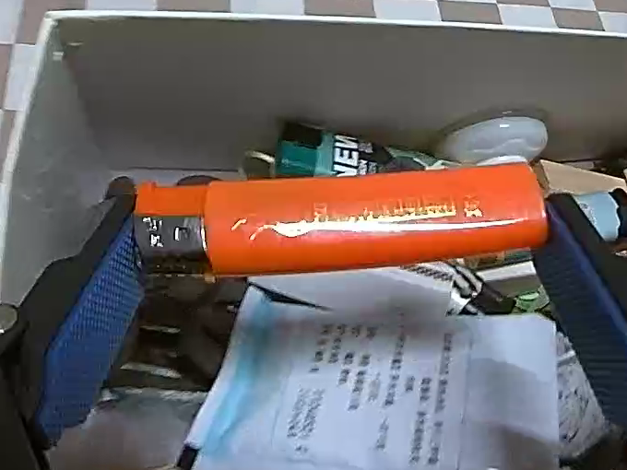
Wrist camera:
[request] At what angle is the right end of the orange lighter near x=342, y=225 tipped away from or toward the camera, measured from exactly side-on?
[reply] 6° away
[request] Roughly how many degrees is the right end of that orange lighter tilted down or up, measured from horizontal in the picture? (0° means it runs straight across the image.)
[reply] 4° up
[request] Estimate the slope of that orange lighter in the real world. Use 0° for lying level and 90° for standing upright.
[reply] 9°
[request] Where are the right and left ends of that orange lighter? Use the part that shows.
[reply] x=546, y=203 and x=136, y=230
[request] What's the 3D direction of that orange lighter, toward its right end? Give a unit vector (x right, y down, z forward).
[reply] (1.00, -0.06, 0.04)
